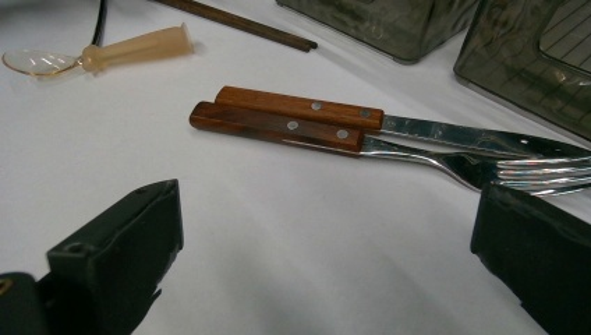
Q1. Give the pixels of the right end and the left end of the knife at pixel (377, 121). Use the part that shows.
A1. (589, 159) and (216, 92)

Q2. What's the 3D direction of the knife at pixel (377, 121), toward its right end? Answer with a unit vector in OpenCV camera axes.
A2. [0.96, 0.21, -0.19]

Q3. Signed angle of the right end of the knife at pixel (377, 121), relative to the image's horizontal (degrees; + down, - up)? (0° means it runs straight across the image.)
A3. 10

